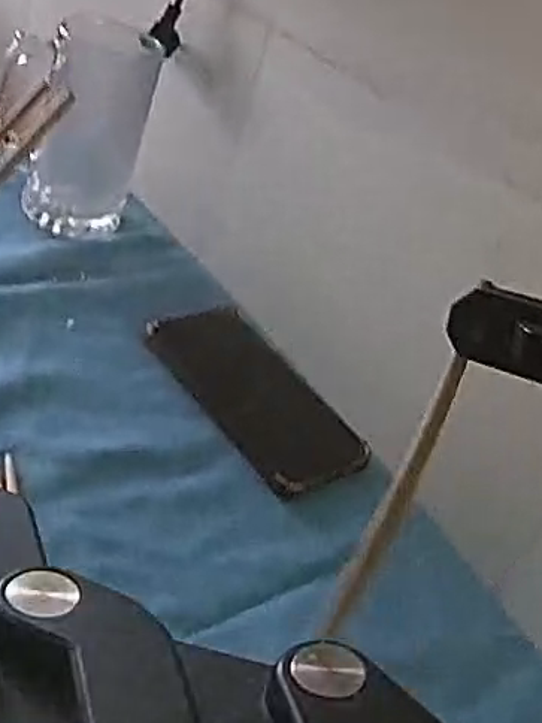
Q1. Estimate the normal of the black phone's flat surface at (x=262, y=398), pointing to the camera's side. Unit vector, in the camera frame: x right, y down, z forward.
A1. [0.31, -0.76, -0.57]

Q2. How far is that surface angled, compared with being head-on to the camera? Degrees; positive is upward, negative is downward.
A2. 51

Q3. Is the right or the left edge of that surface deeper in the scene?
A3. The right edge

